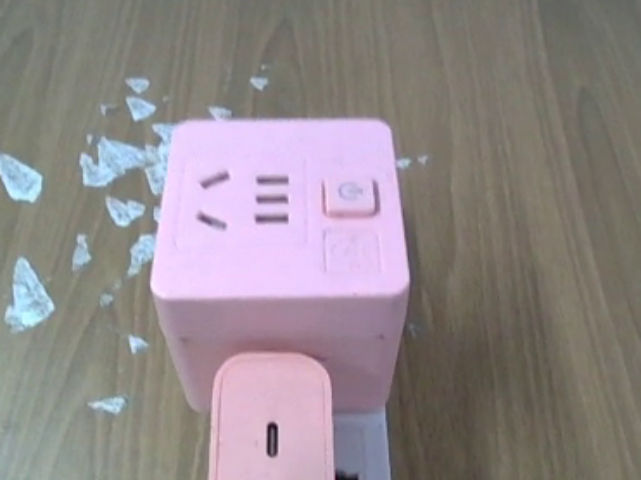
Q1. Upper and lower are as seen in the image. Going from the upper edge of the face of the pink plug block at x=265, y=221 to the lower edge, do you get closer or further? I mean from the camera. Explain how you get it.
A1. Normal (right, down, forward): [0.01, -0.63, -0.78]
Result: closer

